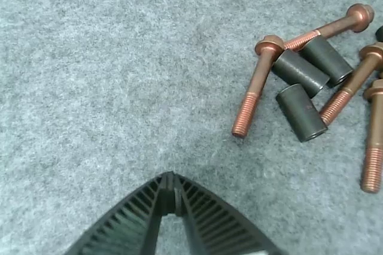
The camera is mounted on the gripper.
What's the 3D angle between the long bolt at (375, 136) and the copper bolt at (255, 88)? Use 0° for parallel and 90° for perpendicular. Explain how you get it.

Ends: lower (372, 193); upper (377, 79)
Axis, upper to lower (right, down, forward): (-0.24, 0.91, -0.33)
Other ends: upper (274, 35); lower (237, 137)
Other axis, lower to upper: (0.37, -0.87, 0.34)
Result: 8°

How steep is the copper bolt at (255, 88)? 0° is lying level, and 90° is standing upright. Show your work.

Ends: upper (274, 35); lower (237, 137)
Axis, lower to upper (right, down, forward): (0.37, -0.87, 0.34)
Up: (0.05, -0.37, -0.93)
Result: 1°

